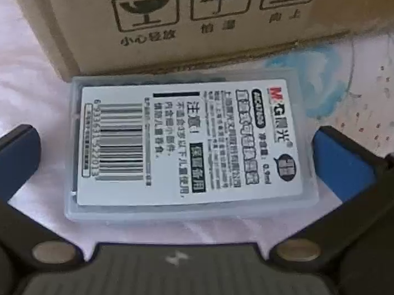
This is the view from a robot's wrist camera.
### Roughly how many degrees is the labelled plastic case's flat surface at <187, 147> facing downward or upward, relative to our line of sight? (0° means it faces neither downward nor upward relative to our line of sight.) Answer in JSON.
{"direction": "up", "degrees": 15}

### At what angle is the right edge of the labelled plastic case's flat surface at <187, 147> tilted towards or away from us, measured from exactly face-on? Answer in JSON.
{"direction": "away", "degrees": 2}

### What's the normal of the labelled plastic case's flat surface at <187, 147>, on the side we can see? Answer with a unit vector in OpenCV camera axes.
[0.06, -0.27, -0.96]

